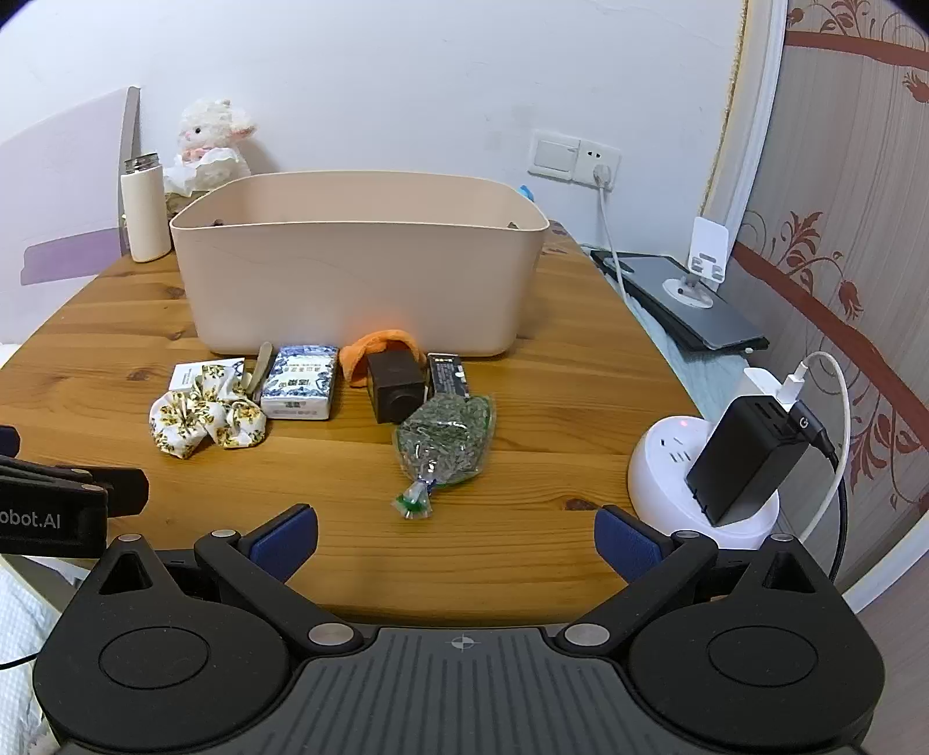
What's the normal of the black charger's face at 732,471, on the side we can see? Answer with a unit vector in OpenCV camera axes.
[-0.97, 0.07, -0.23]

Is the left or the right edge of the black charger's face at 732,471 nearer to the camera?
the right edge

